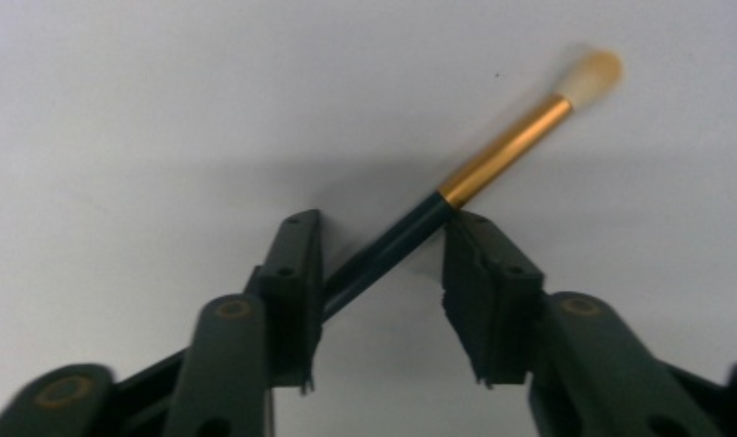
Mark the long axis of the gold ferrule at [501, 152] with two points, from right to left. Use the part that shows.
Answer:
[565, 99] and [446, 200]
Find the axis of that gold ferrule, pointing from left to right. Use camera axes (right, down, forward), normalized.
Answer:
[0.75, -0.65, -0.10]
